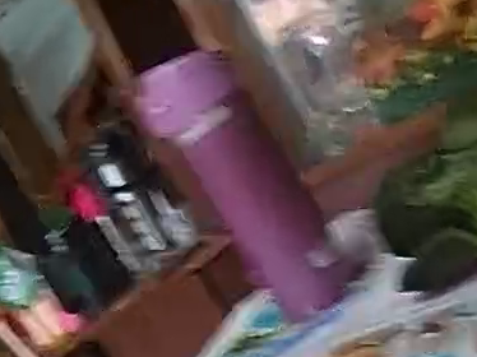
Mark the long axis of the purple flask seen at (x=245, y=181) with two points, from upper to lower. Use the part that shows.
(x=167, y=55) and (x=329, y=307)
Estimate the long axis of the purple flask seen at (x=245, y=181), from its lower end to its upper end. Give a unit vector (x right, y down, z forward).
x=-0.57, y=-0.82, z=-0.05
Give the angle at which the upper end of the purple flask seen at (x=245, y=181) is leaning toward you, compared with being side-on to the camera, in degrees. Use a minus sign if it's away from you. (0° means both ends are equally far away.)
3
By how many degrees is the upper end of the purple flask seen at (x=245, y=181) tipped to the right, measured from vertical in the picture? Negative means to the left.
-33
